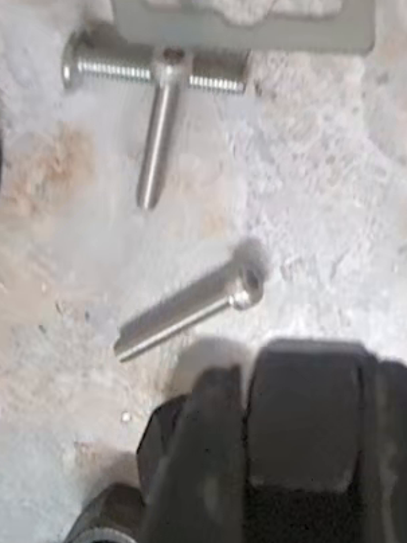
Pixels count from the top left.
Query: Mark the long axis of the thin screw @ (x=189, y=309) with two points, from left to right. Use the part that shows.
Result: (x=113, y=349) and (x=261, y=271)
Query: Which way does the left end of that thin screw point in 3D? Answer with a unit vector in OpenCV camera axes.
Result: x=-0.78, y=0.35, z=0.52
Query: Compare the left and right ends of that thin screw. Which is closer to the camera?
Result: Right
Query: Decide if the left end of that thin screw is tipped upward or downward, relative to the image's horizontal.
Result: Down
